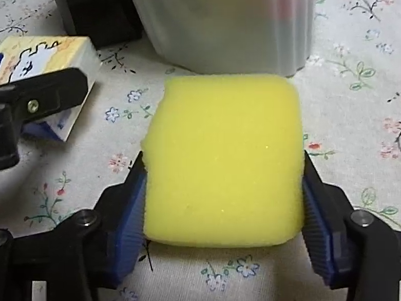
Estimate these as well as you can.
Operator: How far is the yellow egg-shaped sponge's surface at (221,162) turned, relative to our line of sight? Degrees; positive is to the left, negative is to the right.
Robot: 4
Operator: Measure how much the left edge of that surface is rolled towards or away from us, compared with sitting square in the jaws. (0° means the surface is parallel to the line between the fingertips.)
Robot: 4 degrees away.
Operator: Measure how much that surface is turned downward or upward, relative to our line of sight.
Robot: 19 degrees up.
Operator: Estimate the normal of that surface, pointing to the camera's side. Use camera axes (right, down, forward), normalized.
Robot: x=-0.13, y=-0.35, z=-0.93
